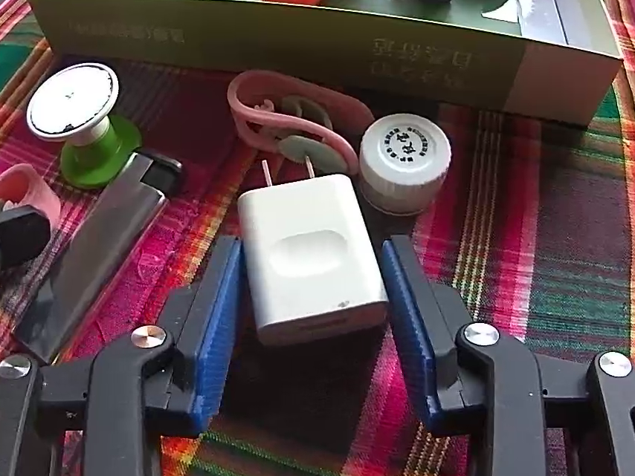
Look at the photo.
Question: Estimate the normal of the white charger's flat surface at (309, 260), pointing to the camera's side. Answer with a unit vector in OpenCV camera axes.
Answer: x=-0.04, y=-0.51, z=-0.86

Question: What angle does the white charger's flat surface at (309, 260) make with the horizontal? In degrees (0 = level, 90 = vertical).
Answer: 5°

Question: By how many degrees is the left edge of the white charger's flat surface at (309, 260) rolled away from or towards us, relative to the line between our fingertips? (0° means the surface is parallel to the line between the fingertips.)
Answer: away from us by 3°

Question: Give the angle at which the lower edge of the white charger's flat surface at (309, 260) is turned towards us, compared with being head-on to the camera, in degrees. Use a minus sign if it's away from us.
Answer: 28

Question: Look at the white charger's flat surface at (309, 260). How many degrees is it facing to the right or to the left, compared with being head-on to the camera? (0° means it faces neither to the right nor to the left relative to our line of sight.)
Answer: to the left by 3°

